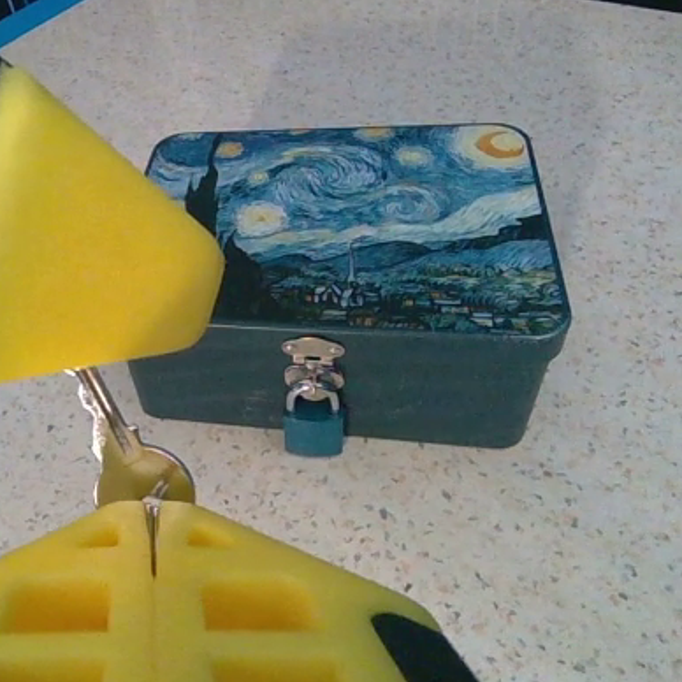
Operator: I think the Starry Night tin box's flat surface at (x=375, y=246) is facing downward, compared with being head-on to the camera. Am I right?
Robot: no
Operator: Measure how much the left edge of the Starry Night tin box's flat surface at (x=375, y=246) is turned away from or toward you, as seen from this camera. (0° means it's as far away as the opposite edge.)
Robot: 2 degrees toward
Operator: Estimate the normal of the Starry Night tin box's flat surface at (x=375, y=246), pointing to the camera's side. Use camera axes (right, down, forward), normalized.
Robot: [0.01, -0.63, -0.78]
